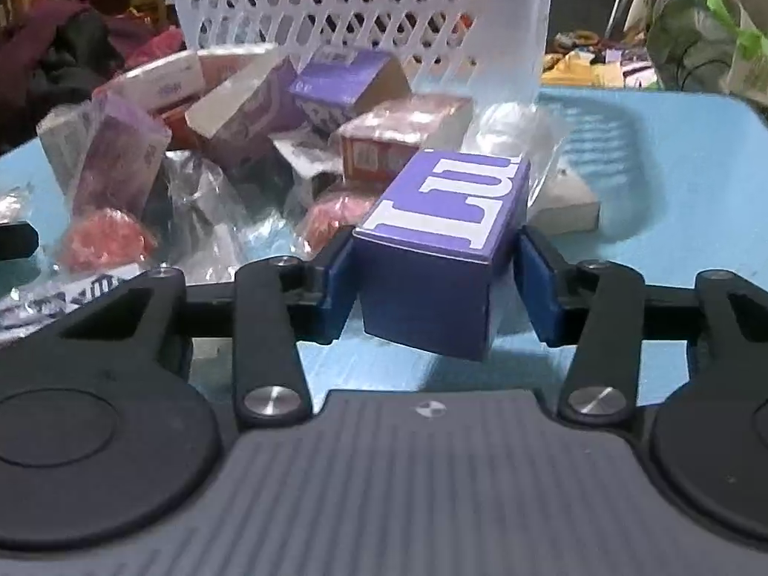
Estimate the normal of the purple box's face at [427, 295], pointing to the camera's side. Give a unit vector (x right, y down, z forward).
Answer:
x=-0.40, y=0.55, z=-0.73
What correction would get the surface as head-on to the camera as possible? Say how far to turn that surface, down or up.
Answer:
Turn it 37° up
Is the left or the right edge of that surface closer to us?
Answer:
Right
